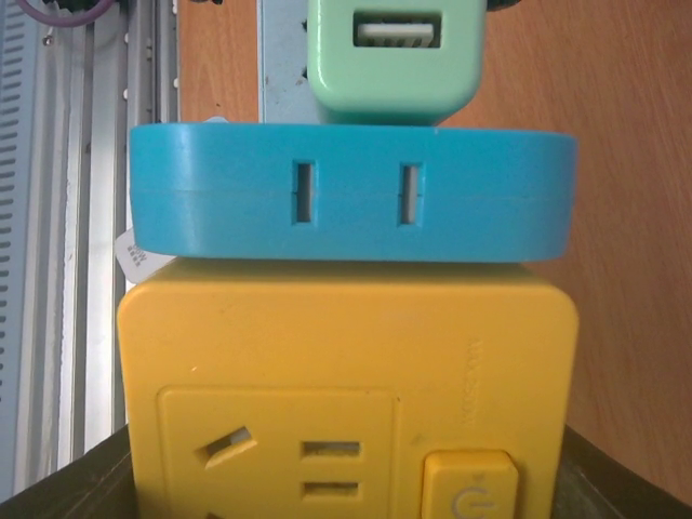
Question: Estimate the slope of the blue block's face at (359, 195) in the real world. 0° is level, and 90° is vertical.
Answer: 24°.

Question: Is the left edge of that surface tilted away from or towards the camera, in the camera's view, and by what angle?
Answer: Towards the camera by 4°.

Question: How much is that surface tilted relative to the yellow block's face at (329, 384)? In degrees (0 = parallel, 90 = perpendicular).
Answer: 1°.

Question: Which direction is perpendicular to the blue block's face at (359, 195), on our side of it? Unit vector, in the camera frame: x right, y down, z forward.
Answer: [0.03, 0.20, -0.98]

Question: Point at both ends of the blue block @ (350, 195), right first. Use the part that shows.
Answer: (572, 204) and (130, 188)

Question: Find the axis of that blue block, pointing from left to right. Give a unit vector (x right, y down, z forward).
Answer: [1.00, 0.03, 0.04]

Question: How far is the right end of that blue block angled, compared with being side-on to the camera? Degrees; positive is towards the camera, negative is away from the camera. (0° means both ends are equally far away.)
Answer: -3

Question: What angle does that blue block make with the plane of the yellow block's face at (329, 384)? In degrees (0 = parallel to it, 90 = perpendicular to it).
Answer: 0°.

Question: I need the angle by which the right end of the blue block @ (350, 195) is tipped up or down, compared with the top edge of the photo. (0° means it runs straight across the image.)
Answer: Down by 2°.

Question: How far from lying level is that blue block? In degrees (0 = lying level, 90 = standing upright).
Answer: 11°.

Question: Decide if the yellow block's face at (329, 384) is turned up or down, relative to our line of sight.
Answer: Down.

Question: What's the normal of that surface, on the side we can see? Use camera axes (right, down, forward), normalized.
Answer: [0.03, 0.21, -0.98]

